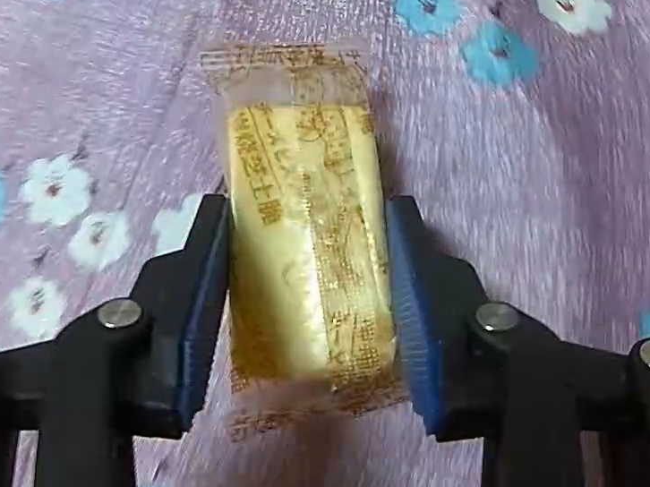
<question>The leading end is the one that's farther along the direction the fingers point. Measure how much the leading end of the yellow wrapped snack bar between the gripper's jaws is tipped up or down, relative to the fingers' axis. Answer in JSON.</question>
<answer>{"direction": "up", "degrees": 47}</answer>
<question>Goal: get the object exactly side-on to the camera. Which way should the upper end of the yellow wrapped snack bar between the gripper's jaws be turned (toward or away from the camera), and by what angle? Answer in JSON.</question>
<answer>{"turn": "toward", "degrees": 14}</answer>
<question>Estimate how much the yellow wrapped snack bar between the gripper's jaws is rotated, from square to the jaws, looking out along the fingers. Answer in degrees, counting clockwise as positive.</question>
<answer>-4</answer>
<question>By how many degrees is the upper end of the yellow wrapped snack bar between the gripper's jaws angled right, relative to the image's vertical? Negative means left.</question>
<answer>-3</answer>
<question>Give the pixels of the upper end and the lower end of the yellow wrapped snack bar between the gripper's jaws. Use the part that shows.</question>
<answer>x=295, y=39 and x=317, y=418</answer>
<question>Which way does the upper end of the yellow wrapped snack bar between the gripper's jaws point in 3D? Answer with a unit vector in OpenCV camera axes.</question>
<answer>(-0.07, -0.98, 0.19)</answer>
